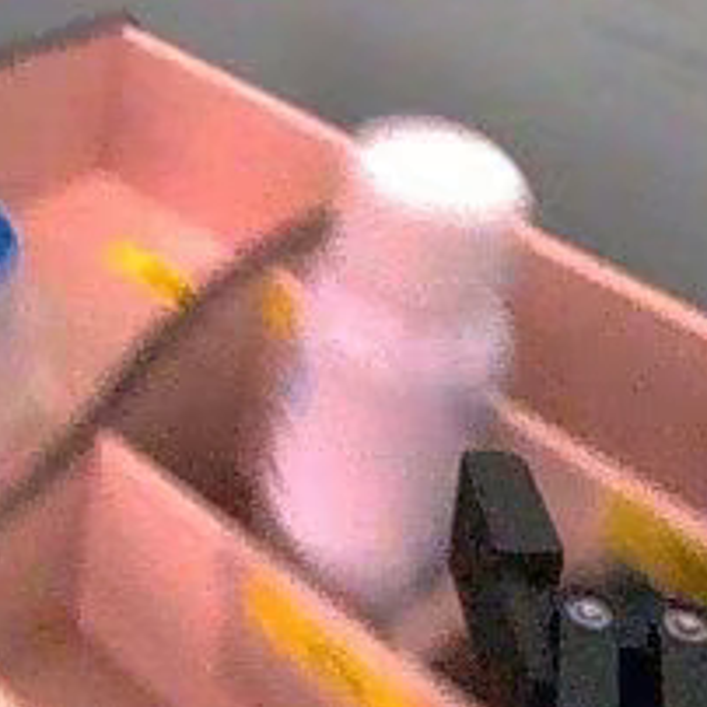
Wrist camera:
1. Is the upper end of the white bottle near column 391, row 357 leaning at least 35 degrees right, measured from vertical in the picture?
no
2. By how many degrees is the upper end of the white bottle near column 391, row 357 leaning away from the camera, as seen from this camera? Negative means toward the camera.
-33
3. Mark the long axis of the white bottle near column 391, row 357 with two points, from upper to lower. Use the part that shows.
column 449, row 123 and column 329, row 603
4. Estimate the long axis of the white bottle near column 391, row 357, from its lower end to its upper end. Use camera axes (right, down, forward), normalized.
x=0.21, y=-0.82, z=-0.53
